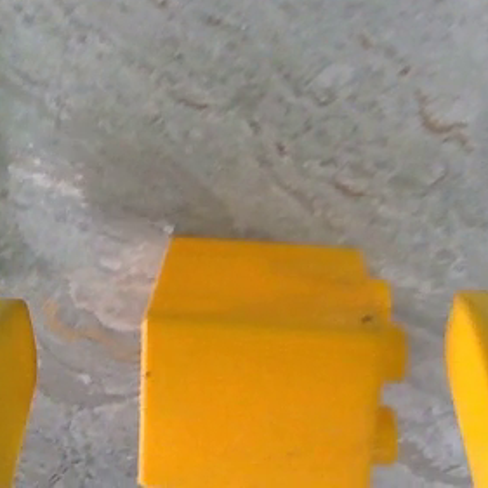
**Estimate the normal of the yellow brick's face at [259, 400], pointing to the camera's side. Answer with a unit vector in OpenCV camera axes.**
x=-0.04, y=0.37, z=-0.93

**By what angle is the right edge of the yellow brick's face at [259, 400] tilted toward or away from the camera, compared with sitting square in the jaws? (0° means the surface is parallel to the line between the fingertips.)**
toward by 3°

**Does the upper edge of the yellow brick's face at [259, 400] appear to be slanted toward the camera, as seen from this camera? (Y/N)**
Y

